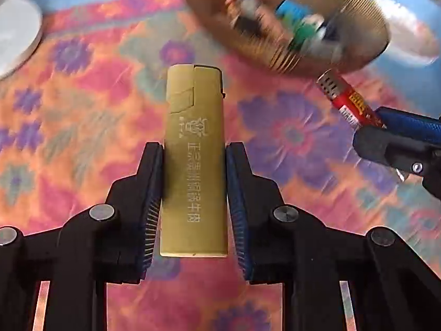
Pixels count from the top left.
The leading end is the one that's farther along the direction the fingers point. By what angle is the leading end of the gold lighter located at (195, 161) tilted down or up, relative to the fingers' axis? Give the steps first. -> Ends: upper (195, 64); lower (194, 258)
Axis, lower to upper (right, down, forward): x=-0.03, y=-0.95, z=0.31
Fingers: x=-0.09, y=-0.54, z=0.84
Result: 40 degrees up.
